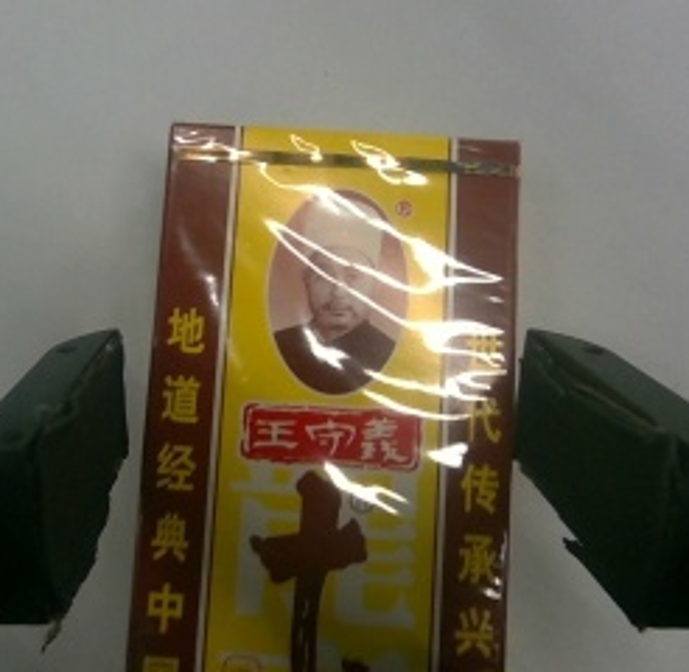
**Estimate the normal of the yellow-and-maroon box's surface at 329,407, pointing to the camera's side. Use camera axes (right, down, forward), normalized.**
x=0.13, y=-0.06, z=-0.99

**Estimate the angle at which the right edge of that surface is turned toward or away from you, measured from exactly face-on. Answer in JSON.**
{"direction": "away", "degrees": 6}

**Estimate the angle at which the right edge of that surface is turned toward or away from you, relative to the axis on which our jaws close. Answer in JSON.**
{"direction": "none", "degrees": 0}

